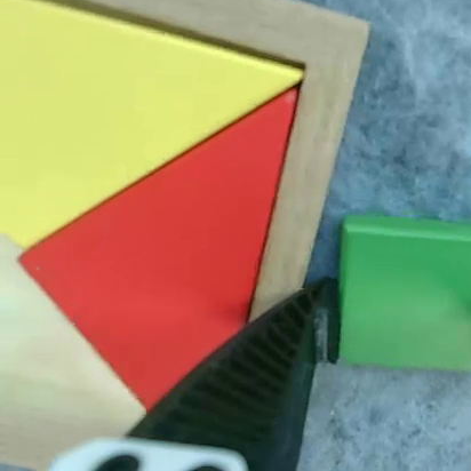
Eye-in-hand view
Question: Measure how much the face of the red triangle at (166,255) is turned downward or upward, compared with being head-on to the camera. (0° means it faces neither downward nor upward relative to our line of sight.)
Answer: down by 29 degrees

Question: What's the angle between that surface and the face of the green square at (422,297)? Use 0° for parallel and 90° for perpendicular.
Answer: 2 degrees

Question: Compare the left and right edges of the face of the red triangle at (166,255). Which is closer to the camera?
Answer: right

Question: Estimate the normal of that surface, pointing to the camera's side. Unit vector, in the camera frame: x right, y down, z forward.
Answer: x=-0.26, y=0.43, z=-0.87

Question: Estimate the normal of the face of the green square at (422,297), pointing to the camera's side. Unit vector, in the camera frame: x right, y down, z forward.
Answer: x=-0.27, y=0.45, z=-0.85

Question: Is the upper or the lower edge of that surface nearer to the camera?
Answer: upper

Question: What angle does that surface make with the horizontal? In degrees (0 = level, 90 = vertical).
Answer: 3 degrees

